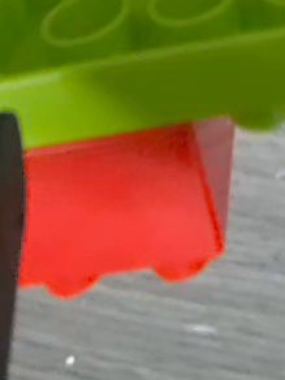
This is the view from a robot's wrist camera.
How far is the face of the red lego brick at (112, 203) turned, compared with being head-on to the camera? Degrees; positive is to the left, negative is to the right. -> 9
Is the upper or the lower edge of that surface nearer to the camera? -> The upper edge.
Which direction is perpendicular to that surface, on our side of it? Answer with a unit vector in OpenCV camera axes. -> [-0.10, 0.65, -0.75]
